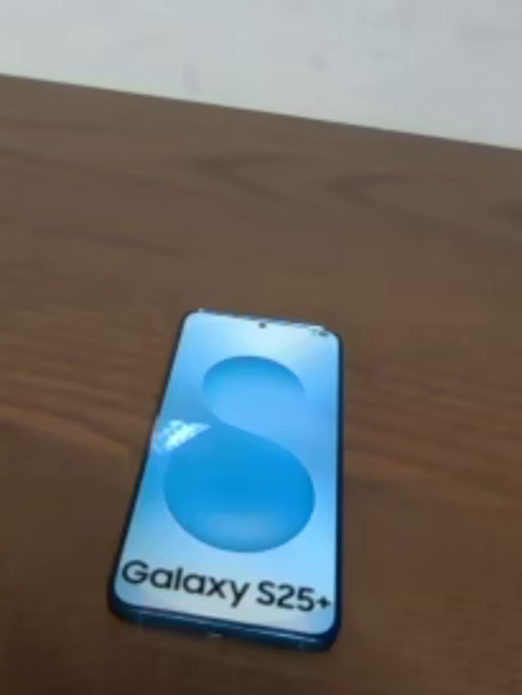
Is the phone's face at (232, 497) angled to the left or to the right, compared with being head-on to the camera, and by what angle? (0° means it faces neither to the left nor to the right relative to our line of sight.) 9° right
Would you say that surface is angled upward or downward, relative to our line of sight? Up
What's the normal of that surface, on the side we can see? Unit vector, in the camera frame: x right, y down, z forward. (0.13, -0.76, -0.63)
